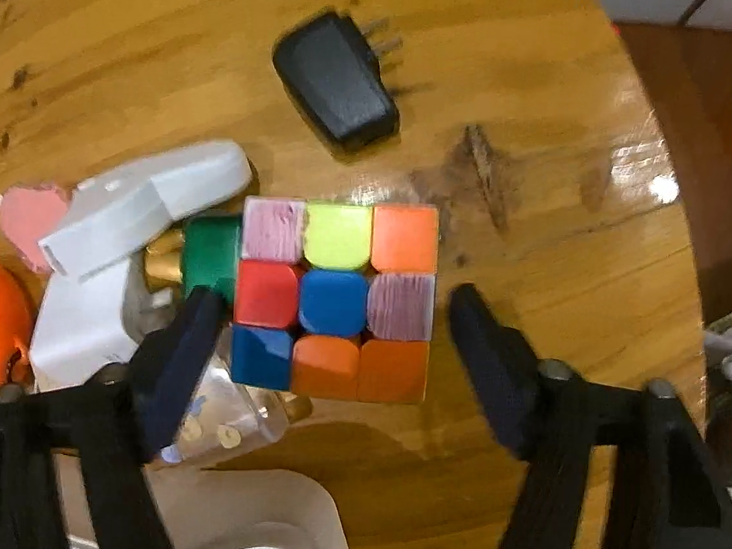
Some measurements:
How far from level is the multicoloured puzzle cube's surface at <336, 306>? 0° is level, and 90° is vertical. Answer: 0°.
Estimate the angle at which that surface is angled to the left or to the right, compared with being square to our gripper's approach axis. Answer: 7° left.
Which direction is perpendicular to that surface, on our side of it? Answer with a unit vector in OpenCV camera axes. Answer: x=-0.04, y=-0.01, z=-1.00
